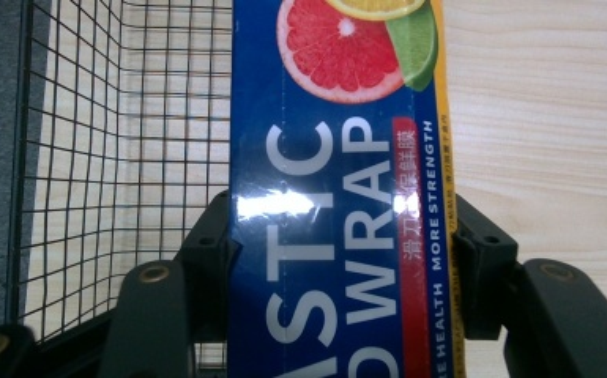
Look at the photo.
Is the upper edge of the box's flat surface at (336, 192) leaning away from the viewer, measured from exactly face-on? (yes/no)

Yes.

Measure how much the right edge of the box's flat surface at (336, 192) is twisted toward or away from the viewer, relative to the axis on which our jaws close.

1° away.

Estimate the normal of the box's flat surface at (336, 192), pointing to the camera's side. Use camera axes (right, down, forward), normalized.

(0.02, -0.15, -0.99)

